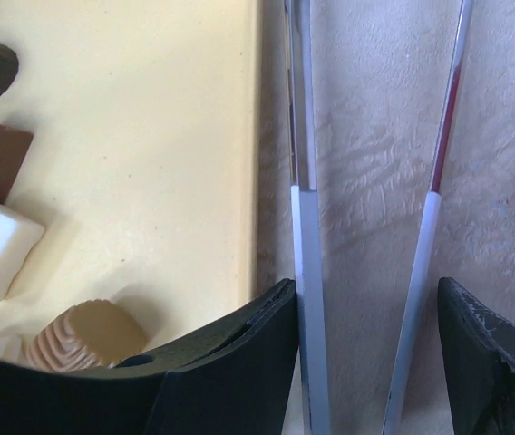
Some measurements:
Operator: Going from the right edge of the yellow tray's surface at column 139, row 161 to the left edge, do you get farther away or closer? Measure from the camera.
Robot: Farther away
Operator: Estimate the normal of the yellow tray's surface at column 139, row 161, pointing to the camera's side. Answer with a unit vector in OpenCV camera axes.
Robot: (-0.31, -0.07, -0.95)
